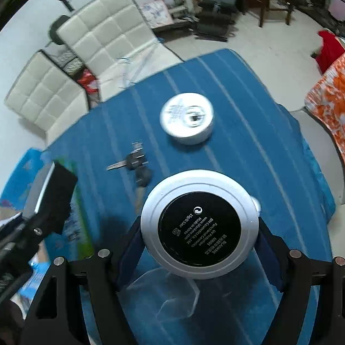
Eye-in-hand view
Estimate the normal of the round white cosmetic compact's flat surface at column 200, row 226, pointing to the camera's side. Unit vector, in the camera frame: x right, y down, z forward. x=-0.24, y=-0.01, z=-0.97
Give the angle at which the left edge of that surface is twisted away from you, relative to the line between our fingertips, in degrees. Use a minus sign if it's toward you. 5
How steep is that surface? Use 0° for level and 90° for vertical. 9°
